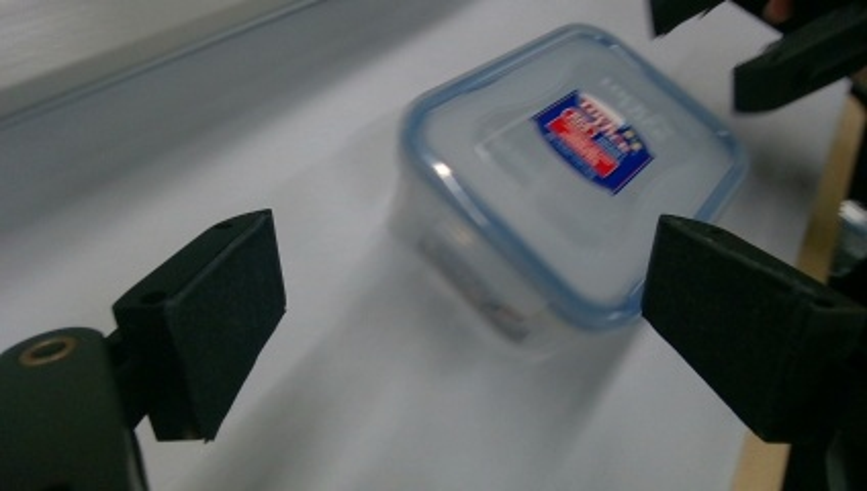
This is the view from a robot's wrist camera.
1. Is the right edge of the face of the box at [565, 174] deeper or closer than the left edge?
Deeper
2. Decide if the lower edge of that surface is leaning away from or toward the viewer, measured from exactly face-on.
Toward the viewer
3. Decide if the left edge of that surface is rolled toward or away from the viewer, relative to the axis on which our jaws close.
Toward the viewer
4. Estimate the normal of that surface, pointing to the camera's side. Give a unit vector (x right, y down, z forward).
x=0.28, y=-0.47, z=-0.84
